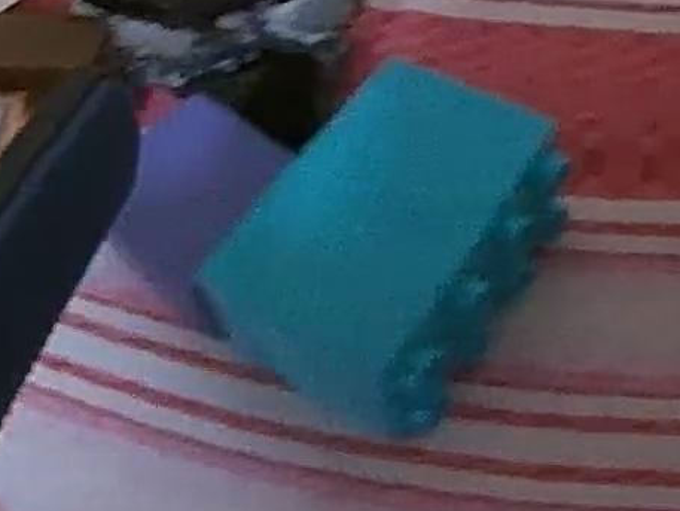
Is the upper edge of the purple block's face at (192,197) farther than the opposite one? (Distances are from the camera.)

Yes

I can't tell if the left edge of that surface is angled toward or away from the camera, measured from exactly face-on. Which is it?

Away

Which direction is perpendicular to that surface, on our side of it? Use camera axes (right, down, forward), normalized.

(-0.15, -0.51, -0.85)

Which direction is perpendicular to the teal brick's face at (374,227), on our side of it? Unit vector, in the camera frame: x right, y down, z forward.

(-0.13, -0.52, -0.85)

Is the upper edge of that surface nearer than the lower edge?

No

